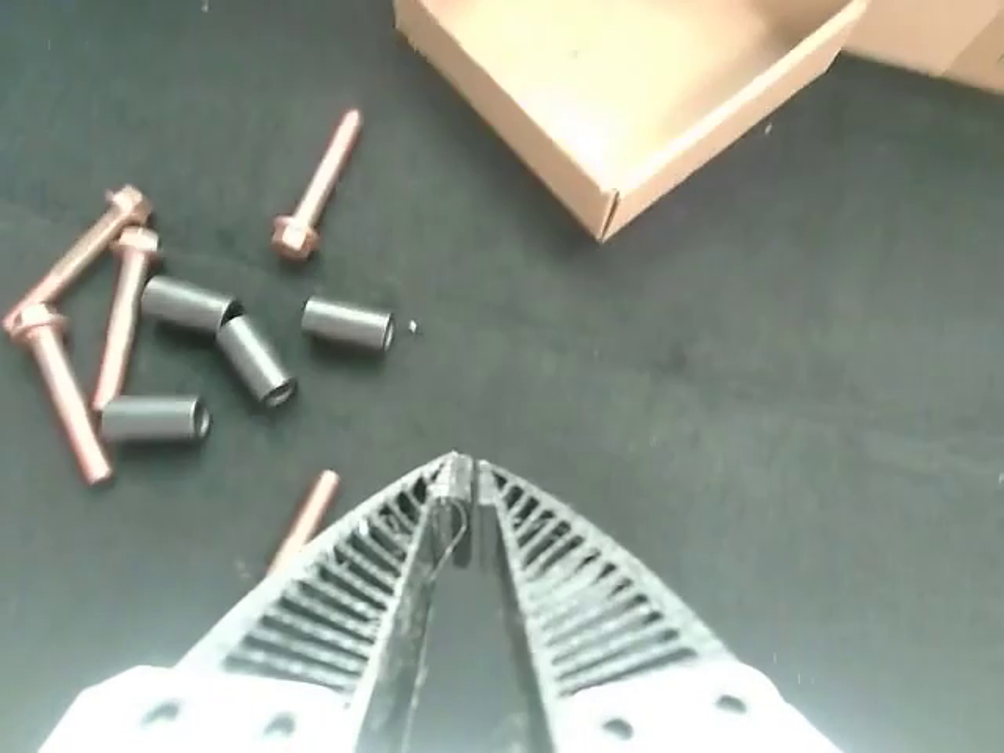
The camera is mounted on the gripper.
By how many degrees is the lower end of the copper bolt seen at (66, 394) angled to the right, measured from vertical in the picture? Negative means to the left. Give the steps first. Ends: lower (102, 481); upper (28, 305)
Result: 23
